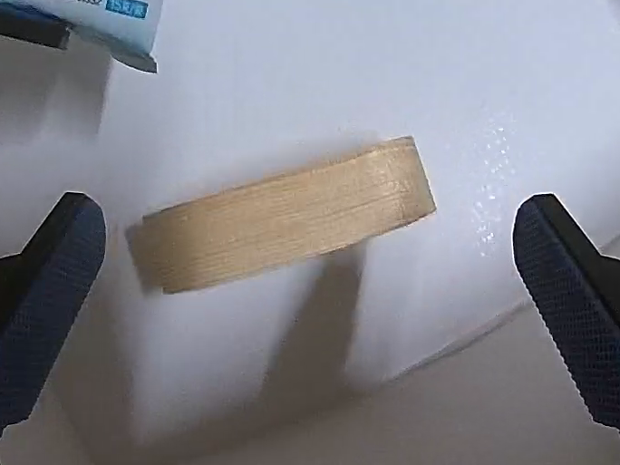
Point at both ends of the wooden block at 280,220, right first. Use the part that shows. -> 424,170 and 135,262
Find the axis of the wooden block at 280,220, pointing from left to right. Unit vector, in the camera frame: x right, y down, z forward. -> [0.95, -0.32, 0.01]
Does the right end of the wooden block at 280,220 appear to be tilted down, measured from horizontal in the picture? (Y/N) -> N
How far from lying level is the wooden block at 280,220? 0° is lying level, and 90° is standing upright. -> 0 degrees
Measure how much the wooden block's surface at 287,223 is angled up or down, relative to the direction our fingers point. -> 30 degrees up
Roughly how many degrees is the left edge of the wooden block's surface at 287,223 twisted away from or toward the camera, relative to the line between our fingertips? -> 3 degrees toward
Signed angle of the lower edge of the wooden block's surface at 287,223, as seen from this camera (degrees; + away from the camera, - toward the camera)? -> 2
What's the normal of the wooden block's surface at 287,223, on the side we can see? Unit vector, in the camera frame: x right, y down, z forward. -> [0.05, 0.06, -1.00]
